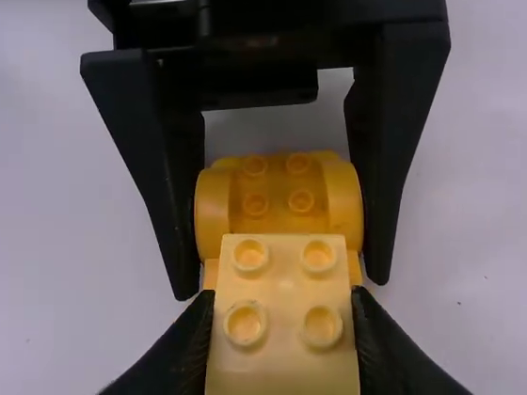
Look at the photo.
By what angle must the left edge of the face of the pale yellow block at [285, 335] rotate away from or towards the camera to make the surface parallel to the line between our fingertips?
turn it 1° away from the camera
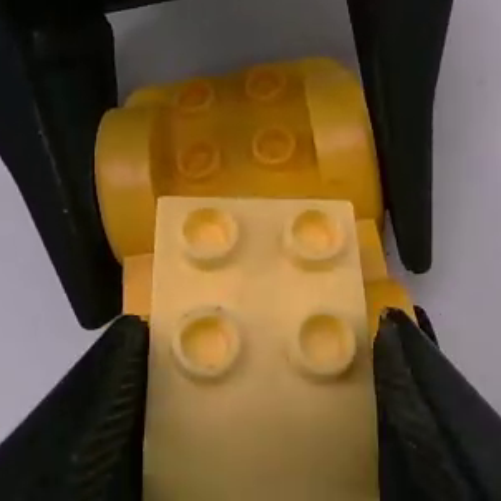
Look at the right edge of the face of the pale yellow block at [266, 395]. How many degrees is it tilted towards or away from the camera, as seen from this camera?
3° away from the camera
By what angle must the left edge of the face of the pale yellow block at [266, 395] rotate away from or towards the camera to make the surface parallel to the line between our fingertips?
turn it 3° away from the camera
